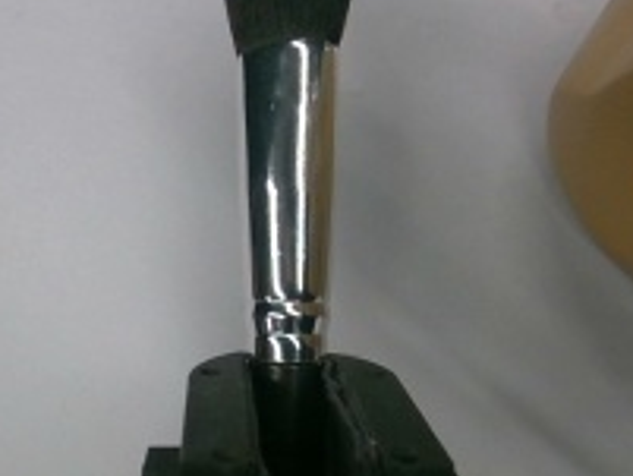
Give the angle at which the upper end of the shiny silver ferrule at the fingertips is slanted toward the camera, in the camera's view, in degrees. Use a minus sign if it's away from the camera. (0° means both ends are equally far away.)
-6
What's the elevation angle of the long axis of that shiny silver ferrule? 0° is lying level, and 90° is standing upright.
14°
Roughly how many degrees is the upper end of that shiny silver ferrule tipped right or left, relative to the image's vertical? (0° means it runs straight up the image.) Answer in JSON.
{"direction": "none", "degrees": 0}
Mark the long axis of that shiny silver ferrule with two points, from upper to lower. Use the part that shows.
(289, 40) and (290, 361)
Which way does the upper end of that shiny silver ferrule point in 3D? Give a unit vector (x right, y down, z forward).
(-0.01, -1.00, 0.06)
